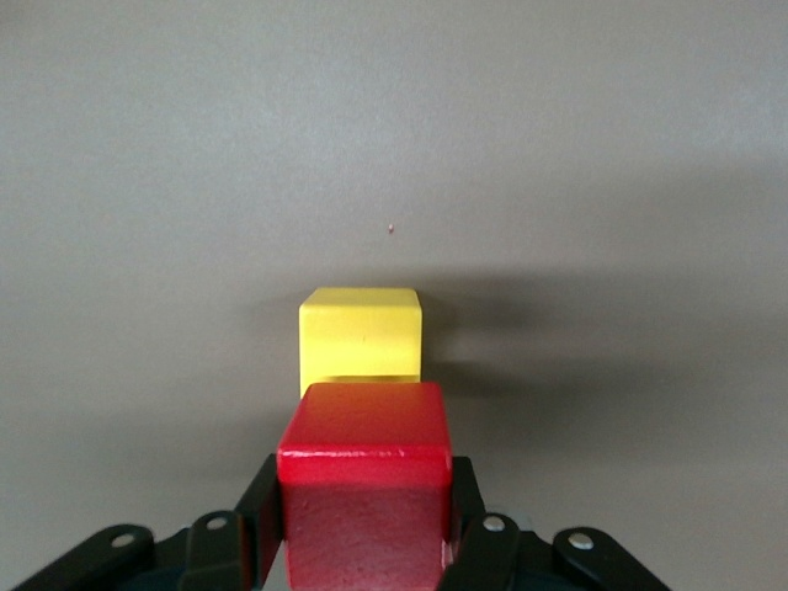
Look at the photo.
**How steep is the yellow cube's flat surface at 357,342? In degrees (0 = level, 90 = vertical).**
4 deg

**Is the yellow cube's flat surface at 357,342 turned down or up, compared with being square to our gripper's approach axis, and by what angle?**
3 deg down

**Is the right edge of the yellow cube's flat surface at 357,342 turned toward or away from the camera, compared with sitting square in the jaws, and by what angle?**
1 deg away

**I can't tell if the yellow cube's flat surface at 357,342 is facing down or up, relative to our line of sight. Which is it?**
down

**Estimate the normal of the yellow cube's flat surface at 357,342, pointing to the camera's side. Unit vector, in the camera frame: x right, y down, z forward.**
(0.00, 0.13, -0.99)

